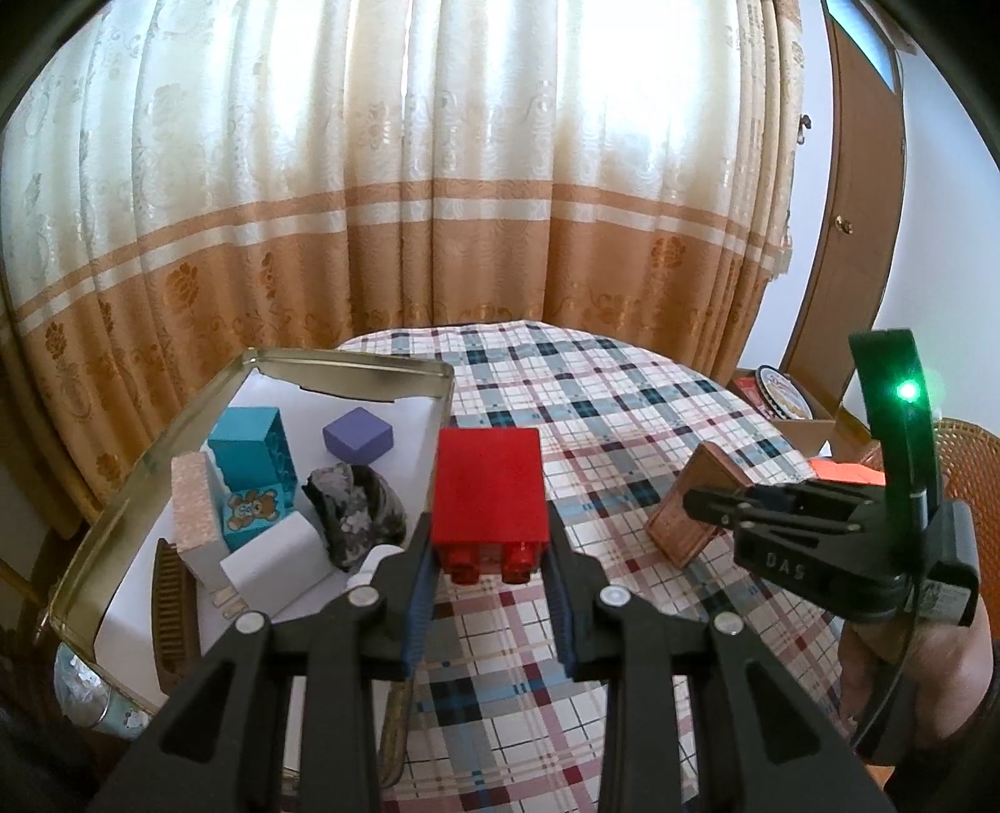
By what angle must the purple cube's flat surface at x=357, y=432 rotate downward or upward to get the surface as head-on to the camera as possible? turn it 50 degrees downward
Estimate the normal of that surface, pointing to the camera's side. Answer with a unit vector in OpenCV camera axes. [0.14, -0.81, -0.58]
